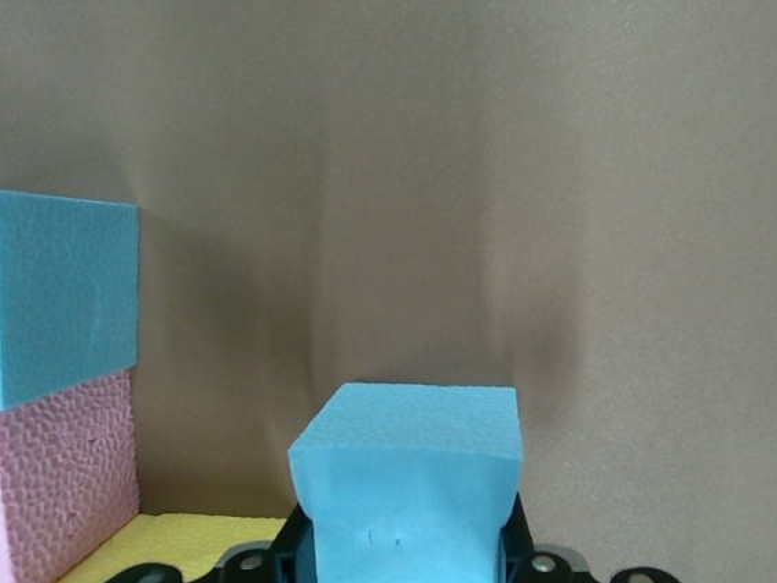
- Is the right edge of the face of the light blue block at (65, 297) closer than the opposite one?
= nope
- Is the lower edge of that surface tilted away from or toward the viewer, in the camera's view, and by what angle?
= 7 deg away
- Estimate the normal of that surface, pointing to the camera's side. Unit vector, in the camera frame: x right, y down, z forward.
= [0.99, 0.08, -0.13]
